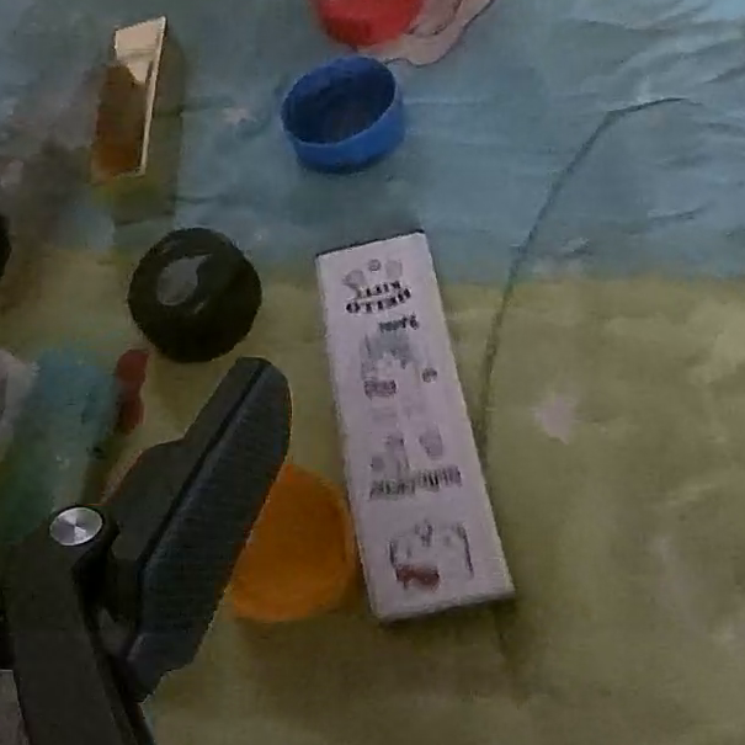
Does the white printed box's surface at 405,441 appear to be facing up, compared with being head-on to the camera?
yes
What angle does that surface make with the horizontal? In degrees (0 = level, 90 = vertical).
1°
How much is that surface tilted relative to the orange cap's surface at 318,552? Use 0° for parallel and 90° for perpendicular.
4°
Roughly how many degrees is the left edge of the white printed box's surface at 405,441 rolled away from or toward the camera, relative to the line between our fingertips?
3° away
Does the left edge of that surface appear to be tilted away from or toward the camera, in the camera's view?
away
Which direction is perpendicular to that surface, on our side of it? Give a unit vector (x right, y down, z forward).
x=-0.24, y=-0.37, z=-0.90
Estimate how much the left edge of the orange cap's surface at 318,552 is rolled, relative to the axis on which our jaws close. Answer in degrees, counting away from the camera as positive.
7
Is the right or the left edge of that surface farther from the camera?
left
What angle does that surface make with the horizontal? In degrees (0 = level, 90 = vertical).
5°
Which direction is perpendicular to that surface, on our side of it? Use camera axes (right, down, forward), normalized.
x=-0.30, y=-0.34, z=-0.89
